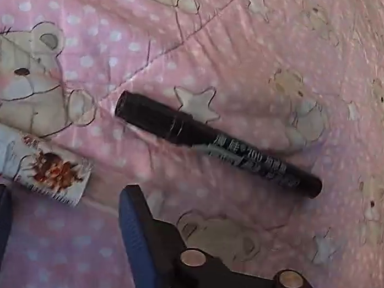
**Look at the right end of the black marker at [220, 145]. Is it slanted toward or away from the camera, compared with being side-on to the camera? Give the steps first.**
Ends: right [320, 191]; left [118, 100]
Axis, left to right (right, down, forward): x=0.83, y=0.35, z=0.43
Result: away from the camera

